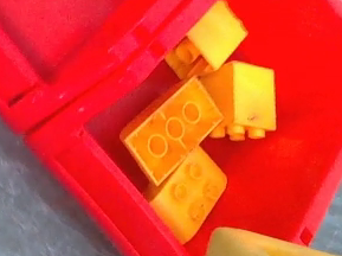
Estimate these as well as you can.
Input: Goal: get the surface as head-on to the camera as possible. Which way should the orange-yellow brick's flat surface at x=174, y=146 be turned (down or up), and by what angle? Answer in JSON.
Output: {"turn": "down", "degrees": 5}
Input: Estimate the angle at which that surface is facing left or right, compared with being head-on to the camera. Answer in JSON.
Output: {"direction": "right", "degrees": 35}
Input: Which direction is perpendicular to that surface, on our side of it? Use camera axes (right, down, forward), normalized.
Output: x=0.57, y=-0.10, z=-0.82
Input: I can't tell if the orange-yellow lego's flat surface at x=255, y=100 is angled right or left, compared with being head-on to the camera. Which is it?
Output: right
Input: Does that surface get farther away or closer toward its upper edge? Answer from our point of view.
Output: farther away
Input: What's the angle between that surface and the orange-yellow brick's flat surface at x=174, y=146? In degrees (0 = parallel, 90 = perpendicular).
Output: 1 degree
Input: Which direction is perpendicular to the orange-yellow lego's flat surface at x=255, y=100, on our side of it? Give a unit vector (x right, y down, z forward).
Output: x=0.58, y=-0.11, z=-0.81
